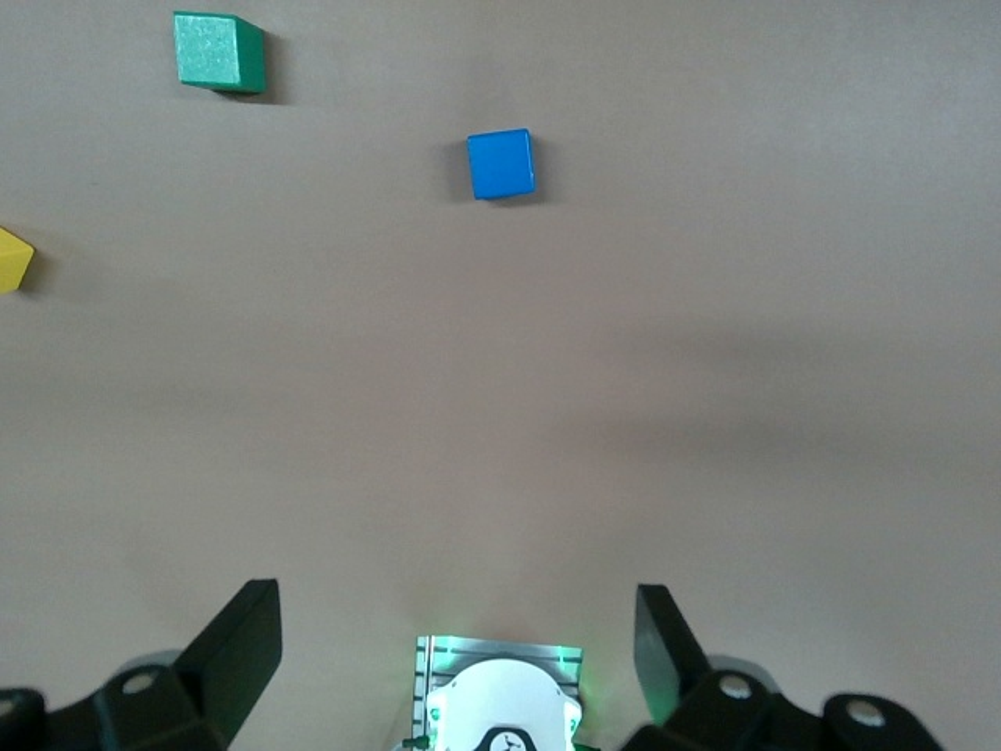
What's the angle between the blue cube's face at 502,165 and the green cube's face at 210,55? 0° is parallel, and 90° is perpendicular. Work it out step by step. Normal (right, down, forward): [-0.05, 0.33, -0.94]
Other normal: [-0.01, 0.33, -0.94]
Result: 2 degrees
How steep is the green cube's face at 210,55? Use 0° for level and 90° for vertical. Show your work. Normal (right, down, forward): [-0.01, 0.33, -0.94]
Up: [-0.02, 0.33, -0.94]
Result: 1 degree
